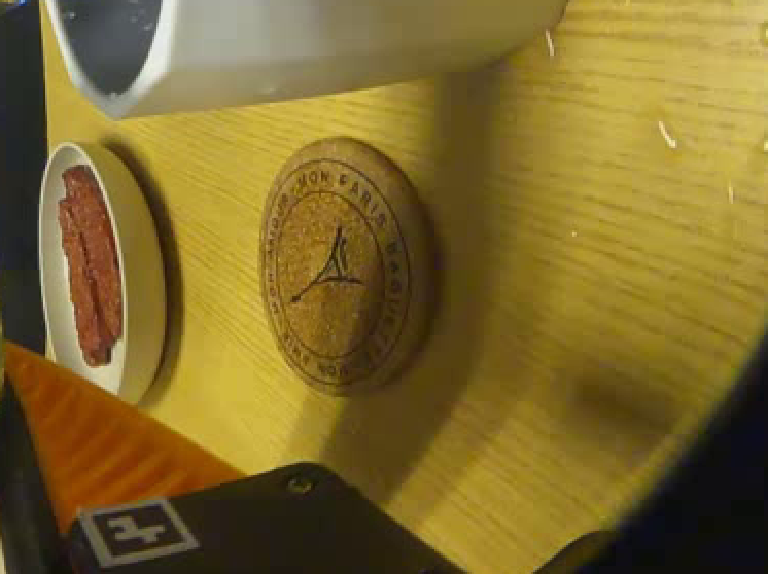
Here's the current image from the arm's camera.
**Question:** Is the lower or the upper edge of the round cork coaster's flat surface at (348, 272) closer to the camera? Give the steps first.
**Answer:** Normal (right, down, forward): (-0.72, 0.19, -0.67)
Result: upper

